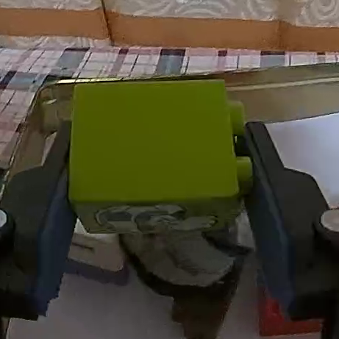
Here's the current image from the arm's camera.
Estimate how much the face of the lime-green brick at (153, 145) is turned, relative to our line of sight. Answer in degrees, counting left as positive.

0

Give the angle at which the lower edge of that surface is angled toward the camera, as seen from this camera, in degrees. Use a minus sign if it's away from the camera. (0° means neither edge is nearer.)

22

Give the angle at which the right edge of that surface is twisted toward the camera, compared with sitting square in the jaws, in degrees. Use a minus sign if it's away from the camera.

-1

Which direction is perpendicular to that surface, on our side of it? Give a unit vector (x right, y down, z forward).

[0.04, -0.33, -0.94]

